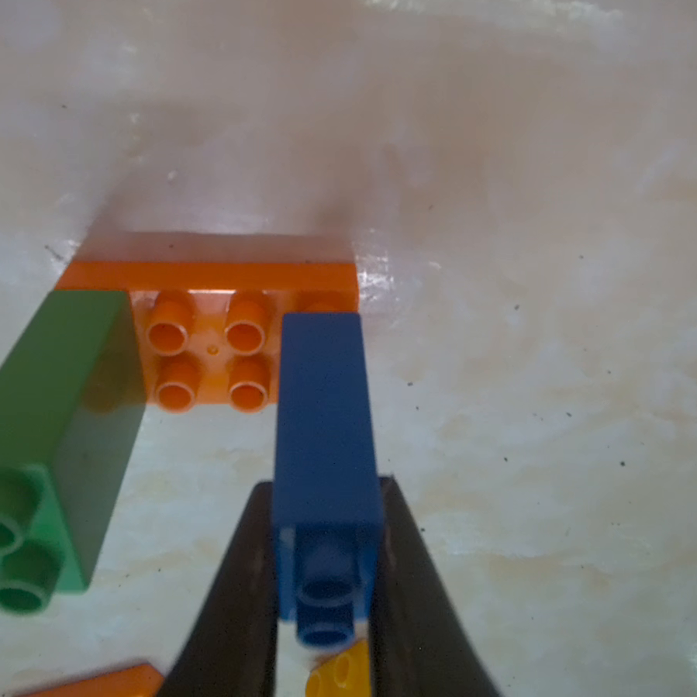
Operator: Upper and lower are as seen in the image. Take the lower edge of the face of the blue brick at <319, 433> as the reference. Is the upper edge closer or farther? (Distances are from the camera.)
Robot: Farther
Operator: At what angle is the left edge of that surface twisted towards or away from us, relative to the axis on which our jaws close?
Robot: 0 degrees
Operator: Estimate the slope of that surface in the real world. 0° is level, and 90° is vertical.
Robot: 84 degrees
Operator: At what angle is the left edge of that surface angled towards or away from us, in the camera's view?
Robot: 0 degrees
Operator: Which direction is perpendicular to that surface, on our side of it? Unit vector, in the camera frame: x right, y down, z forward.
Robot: [0.03, -0.68, -0.73]
